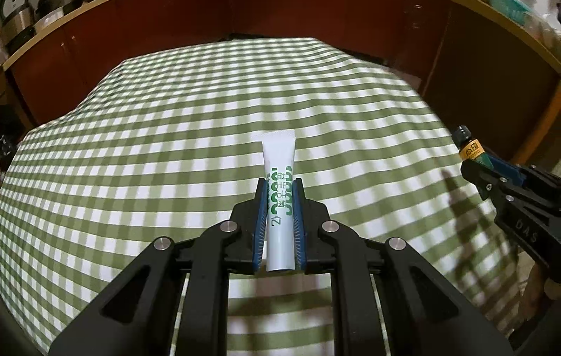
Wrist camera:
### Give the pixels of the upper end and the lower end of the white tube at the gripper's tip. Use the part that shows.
280,130 and 280,271

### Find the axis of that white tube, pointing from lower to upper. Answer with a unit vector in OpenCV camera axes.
(0.00, -0.85, 0.53)

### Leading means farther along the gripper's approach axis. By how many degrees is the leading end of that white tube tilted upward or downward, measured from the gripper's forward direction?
up by 31 degrees

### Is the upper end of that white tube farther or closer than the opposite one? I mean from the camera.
farther

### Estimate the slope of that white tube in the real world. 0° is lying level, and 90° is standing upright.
1 degree

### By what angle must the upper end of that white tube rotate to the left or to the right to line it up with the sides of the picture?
0 degrees

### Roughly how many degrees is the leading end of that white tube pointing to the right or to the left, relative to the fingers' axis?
0 degrees

